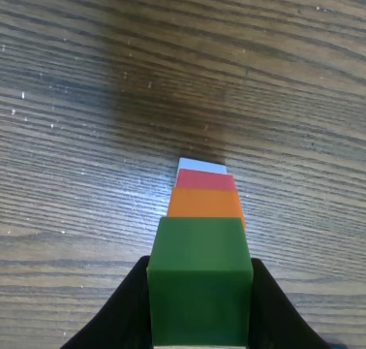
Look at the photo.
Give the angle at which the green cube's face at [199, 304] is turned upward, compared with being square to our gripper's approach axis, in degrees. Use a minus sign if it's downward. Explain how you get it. Normal (right, down, forward): [-0.05, 0.21, -0.98]
Fingers: [0.06, -0.47, 0.88]
Result: 15
